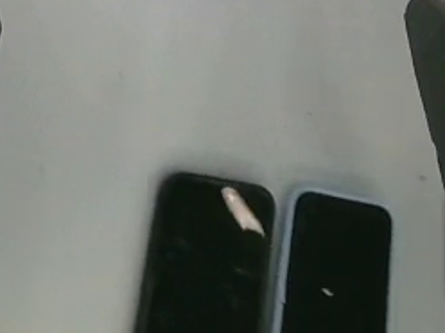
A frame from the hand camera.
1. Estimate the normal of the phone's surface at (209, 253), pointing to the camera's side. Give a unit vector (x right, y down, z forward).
(0.28, -0.08, -0.96)
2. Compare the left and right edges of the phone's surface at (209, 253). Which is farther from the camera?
Right.
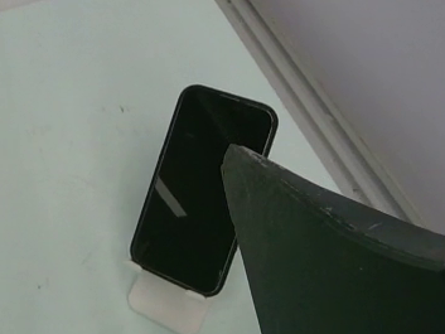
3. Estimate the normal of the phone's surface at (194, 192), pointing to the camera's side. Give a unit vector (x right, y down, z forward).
(-0.10, 0.06, -0.99)
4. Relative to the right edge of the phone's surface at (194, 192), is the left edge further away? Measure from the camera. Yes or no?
Yes.
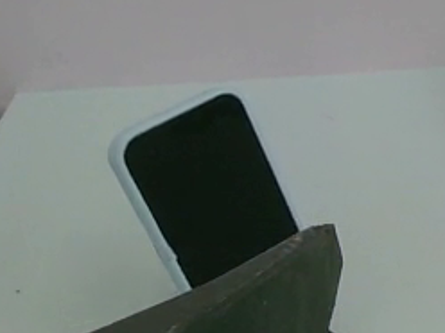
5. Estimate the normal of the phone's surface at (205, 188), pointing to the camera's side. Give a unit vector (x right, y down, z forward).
(0.49, 0.08, -0.87)
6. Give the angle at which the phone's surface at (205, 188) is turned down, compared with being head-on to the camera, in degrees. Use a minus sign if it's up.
7
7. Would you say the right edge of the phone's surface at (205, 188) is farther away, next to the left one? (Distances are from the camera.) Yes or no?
Yes.
